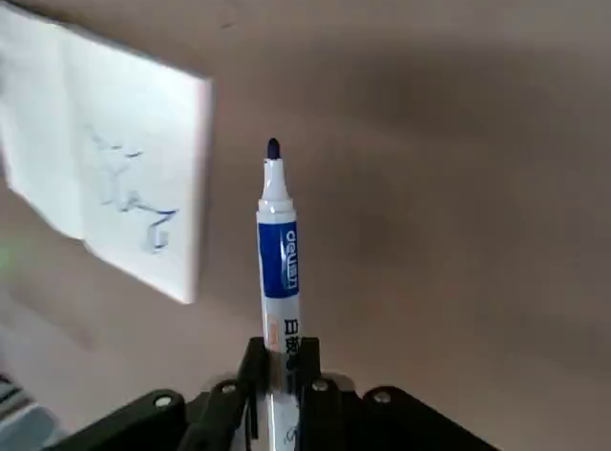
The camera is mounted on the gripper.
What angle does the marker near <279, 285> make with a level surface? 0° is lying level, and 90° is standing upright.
12 degrees.

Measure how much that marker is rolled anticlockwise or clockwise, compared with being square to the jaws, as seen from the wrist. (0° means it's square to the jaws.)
Anticlockwise by 1 degree.

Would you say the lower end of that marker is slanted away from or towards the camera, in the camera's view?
Away.

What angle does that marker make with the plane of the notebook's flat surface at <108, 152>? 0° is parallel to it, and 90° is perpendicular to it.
12 degrees.

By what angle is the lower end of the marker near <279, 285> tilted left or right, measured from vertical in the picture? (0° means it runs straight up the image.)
Right by 2 degrees.

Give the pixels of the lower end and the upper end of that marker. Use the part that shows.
<286, 450> and <273, 138>

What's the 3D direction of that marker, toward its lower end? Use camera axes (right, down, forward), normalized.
(0.03, 0.98, 0.18)

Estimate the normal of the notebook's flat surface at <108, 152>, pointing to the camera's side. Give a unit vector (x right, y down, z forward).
(-0.45, 0.38, -0.81)

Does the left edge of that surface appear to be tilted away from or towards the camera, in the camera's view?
Away.

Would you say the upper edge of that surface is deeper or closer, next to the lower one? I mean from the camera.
Closer.

